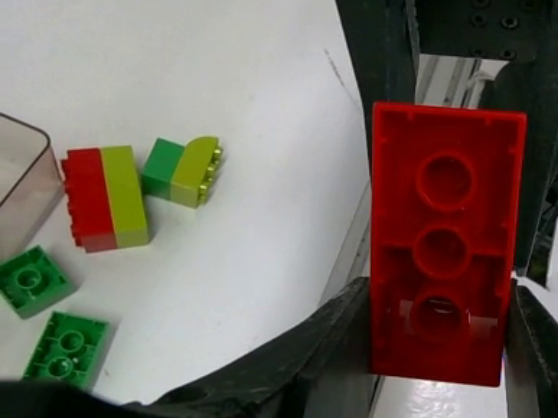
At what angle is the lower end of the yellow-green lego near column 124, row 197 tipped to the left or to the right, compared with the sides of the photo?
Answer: right by 10°
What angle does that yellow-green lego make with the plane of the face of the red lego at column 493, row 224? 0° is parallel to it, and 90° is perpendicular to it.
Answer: 30°
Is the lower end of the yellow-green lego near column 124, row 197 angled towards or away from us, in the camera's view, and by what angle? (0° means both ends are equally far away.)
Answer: towards by 24°
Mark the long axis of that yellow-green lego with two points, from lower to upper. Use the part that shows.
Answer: column 133, row 246 and column 115, row 146
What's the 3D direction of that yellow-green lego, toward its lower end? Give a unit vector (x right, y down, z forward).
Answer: (0.22, 0.91, -0.36)
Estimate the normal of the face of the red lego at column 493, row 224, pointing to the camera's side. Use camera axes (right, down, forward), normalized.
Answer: (-0.36, 0.28, -0.89)
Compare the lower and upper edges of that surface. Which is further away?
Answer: lower
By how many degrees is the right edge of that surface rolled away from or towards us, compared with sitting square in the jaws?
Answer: towards by 3°
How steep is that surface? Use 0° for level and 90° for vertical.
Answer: 52°
